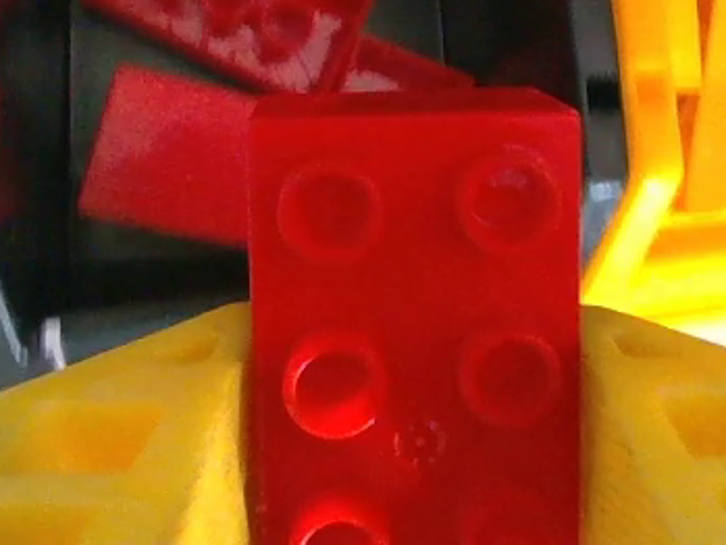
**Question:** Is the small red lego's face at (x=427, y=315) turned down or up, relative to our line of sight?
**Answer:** down

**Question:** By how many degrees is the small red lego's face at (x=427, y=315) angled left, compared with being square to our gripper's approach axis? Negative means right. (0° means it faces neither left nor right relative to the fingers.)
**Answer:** -3

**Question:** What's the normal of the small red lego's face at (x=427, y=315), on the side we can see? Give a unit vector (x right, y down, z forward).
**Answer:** x=-0.01, y=0.31, z=-0.95

